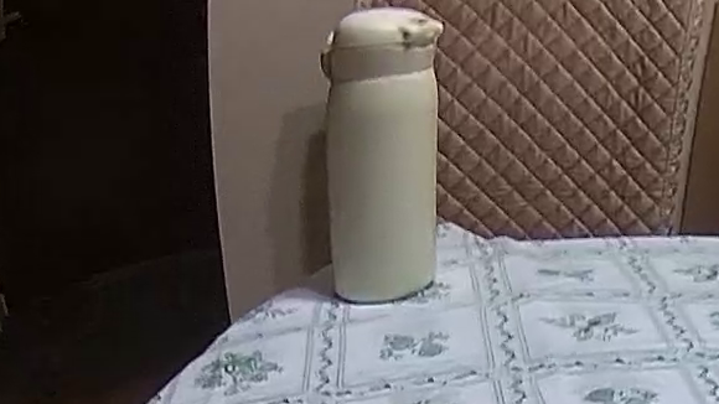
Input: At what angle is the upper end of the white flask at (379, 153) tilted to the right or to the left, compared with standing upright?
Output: 1 degree right.
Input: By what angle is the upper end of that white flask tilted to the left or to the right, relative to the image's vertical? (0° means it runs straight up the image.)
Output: 1 degree right.
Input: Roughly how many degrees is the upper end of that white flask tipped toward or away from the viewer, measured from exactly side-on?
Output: 12 degrees toward.
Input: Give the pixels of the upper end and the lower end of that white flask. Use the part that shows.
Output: (384, 7) and (381, 301)
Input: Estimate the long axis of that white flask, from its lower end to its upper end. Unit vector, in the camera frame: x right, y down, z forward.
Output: [-0.08, -0.96, -0.26]
